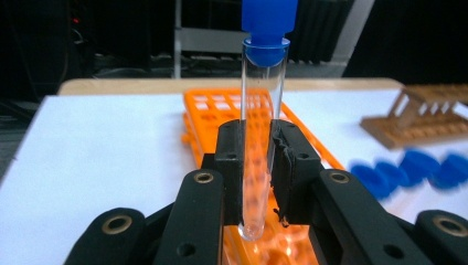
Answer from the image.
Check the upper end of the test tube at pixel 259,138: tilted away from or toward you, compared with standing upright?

Away from me

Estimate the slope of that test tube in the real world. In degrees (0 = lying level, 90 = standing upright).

77 degrees

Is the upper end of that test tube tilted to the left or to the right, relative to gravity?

To the left

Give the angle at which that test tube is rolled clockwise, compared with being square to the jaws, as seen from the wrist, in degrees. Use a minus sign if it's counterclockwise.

1

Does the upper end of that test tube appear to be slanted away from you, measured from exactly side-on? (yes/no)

No

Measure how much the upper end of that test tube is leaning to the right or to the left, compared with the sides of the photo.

4 degrees to the right

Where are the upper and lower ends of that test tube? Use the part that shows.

267,38 and 251,240

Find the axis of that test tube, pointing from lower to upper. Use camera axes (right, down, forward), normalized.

(0.02, -0.90, -0.43)

